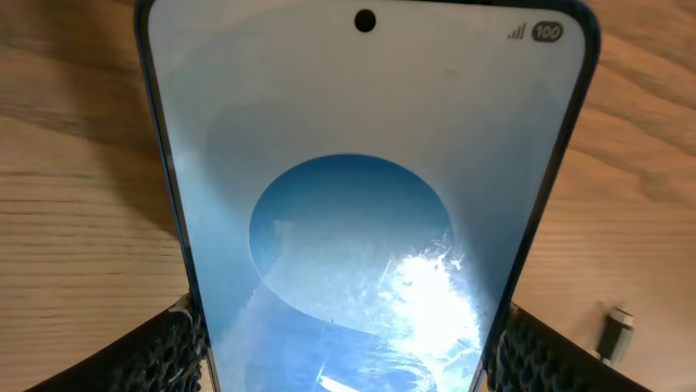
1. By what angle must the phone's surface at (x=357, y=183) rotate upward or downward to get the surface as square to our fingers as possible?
0 deg
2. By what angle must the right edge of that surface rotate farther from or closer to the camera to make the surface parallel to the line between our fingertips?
turn it 1 deg farther from the camera
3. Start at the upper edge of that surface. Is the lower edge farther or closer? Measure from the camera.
farther
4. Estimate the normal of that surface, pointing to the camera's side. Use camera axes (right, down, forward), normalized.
[-0.03, 0.45, -0.89]
